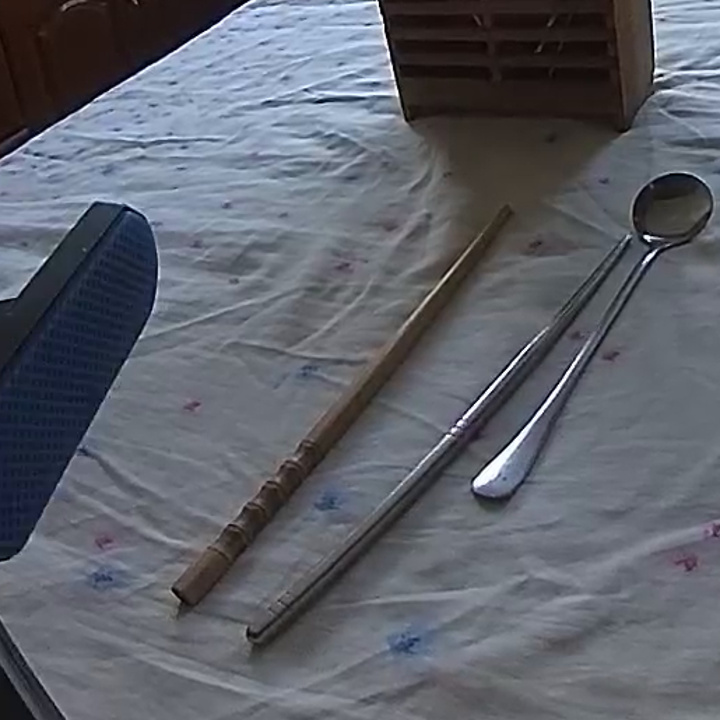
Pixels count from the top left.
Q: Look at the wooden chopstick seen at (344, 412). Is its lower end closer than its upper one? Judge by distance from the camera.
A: Yes
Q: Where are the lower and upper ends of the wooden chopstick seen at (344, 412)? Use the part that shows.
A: (175, 605) and (509, 208)
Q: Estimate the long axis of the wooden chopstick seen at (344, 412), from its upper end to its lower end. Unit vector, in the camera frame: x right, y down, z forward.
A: x=-0.51, y=0.61, z=-0.61
